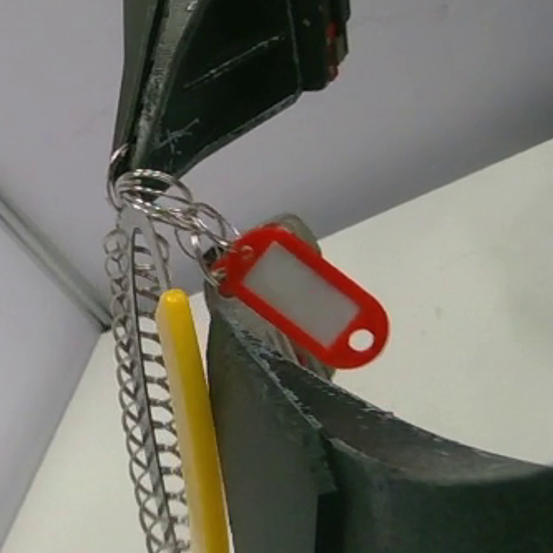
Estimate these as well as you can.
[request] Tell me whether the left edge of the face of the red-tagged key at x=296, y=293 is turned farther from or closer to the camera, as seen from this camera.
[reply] closer
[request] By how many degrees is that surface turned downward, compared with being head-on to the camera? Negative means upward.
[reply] 8
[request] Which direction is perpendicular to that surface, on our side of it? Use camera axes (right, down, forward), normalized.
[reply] x=0.18, y=0.11, z=-0.98
